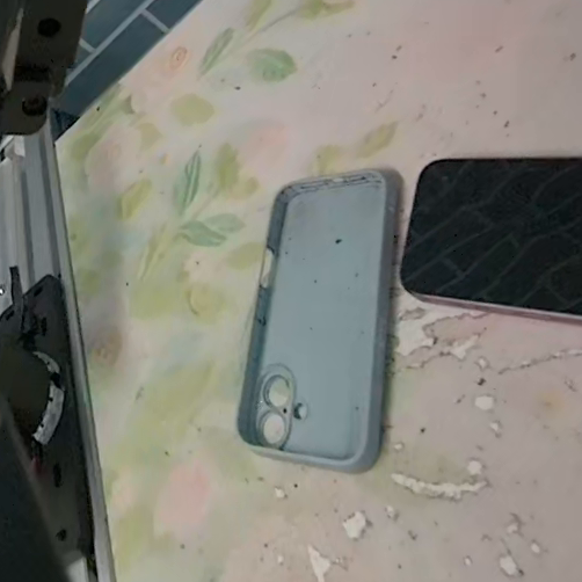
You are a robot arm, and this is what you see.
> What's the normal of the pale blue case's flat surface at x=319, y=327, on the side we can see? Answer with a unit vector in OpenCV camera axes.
x=-0.58, y=-0.41, z=-0.70
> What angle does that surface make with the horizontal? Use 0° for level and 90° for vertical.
0°.
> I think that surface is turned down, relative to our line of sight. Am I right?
No.
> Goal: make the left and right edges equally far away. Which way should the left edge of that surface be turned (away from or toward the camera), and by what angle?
Turn it 37° toward the camera.
